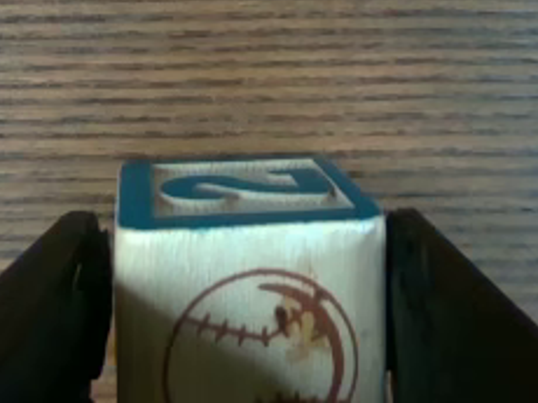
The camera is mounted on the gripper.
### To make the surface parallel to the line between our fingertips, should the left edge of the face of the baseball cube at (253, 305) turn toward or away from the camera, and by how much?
Turn it away from the camera by 6°

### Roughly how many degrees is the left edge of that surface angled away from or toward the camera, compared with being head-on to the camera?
Toward the camera by 7°

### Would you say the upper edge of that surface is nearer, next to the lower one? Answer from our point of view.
Yep

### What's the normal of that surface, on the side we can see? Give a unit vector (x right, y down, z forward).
(0.13, 0.24, -0.96)

